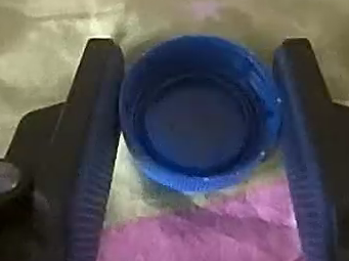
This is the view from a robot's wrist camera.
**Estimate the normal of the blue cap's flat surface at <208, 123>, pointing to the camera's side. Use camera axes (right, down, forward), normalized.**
(-0.04, -0.01, -1.00)

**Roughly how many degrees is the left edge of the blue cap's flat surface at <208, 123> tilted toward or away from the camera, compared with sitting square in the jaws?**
Away by 1 degree

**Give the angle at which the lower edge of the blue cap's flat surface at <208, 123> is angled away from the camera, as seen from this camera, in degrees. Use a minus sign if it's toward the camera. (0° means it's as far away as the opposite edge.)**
-2

